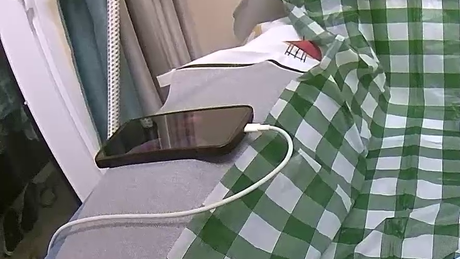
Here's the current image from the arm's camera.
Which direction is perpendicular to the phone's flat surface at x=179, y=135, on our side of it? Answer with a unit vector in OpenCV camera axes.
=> (-0.22, -0.84, -0.49)
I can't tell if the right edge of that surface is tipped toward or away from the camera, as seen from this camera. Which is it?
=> toward
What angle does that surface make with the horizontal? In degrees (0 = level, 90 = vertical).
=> 7 degrees
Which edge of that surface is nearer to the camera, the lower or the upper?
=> the lower edge
